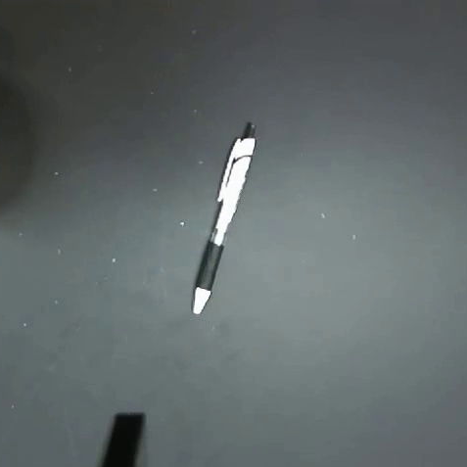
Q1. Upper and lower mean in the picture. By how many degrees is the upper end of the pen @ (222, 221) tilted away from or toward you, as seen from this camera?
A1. 3° toward

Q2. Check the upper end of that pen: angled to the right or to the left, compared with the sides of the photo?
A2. Right

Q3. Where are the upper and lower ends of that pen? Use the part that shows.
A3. (250, 123) and (195, 314)

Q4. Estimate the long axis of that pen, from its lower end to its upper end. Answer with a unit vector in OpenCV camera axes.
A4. x=0.28, y=-0.96, z=-0.07

